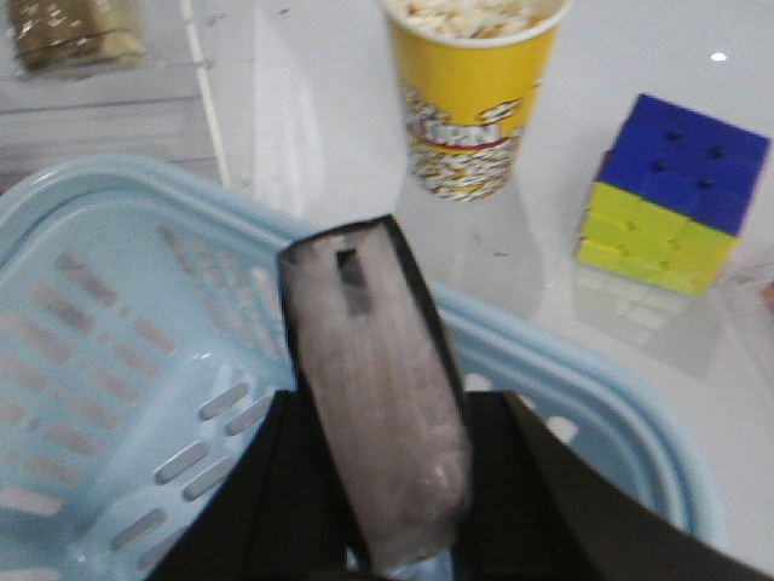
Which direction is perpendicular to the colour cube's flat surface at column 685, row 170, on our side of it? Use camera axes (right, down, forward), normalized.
x=-0.03, y=-0.44, z=-0.90

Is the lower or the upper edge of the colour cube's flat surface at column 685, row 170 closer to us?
the lower edge

